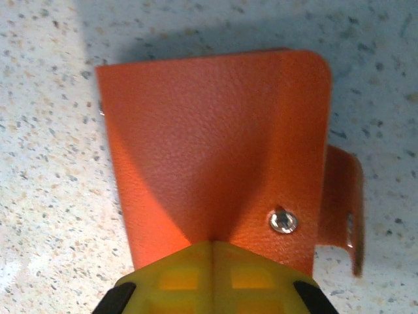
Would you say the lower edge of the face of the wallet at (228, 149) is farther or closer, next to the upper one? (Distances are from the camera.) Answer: Farther
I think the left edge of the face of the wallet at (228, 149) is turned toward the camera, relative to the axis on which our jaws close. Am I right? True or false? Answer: False
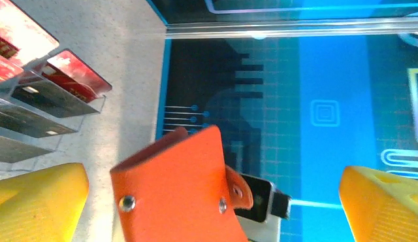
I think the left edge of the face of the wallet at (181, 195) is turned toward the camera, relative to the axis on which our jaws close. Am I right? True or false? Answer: True
